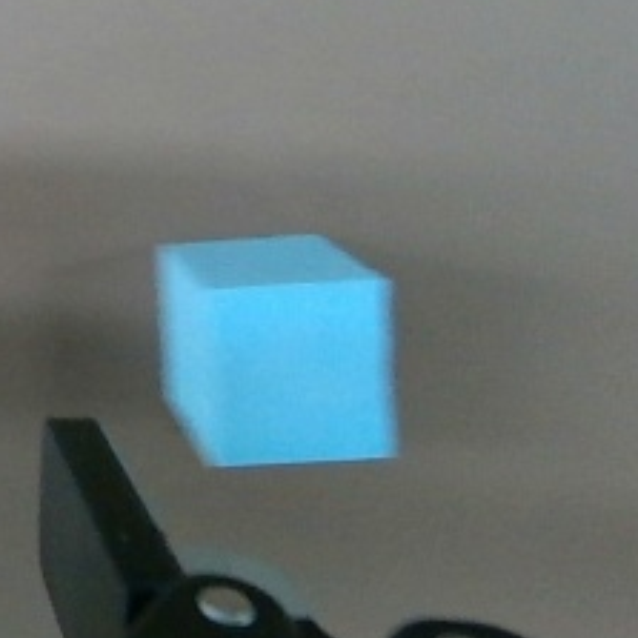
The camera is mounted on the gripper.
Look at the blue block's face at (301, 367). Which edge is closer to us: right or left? the left edge
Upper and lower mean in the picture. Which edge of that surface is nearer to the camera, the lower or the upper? the upper edge
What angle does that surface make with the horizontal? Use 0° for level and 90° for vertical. 5 degrees
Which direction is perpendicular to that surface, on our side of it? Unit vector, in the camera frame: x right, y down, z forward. (0.29, 0.26, -0.92)
